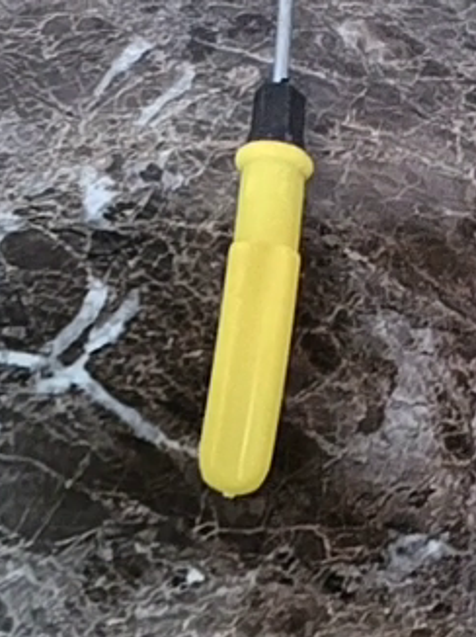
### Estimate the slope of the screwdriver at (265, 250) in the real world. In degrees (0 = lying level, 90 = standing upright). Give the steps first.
Ends: upper (285, 0); lower (226, 496)
Axis, lower to upper (right, down, forward): [0.15, -0.96, 0.24]
Up: [0.02, -0.21, -0.98]
Result: 2 degrees.

